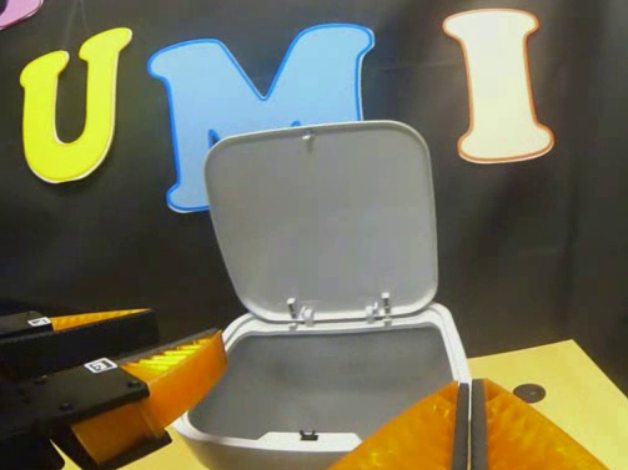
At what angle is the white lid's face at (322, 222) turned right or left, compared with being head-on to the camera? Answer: 11 degrees left
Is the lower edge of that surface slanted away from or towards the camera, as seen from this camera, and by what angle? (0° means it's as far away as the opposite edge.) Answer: 24 degrees away
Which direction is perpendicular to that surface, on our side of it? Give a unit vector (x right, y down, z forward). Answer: (-0.19, 0.43, -0.88)
